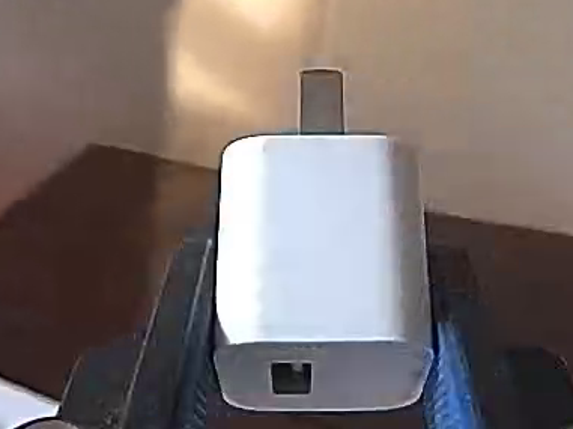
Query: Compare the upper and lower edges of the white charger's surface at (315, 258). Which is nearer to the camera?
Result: lower
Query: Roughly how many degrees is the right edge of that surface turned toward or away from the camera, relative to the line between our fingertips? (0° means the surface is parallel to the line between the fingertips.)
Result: toward by 5°
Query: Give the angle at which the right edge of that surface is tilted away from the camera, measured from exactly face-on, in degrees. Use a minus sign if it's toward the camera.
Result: -5
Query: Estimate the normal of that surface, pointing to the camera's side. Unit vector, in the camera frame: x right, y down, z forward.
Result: x=-0.11, y=-0.49, z=-0.87
